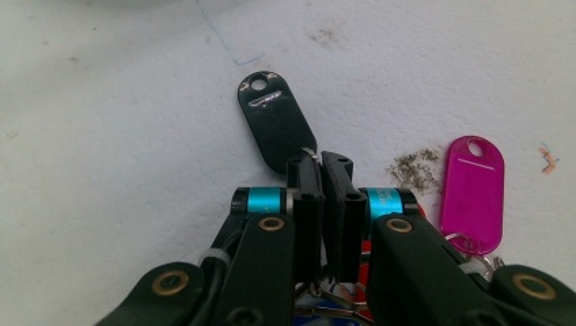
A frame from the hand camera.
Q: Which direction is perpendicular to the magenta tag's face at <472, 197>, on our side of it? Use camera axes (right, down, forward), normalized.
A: [0.00, -0.37, -0.93]
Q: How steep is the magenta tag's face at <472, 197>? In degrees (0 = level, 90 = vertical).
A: 5°
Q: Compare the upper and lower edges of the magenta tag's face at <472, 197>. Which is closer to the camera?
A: Lower
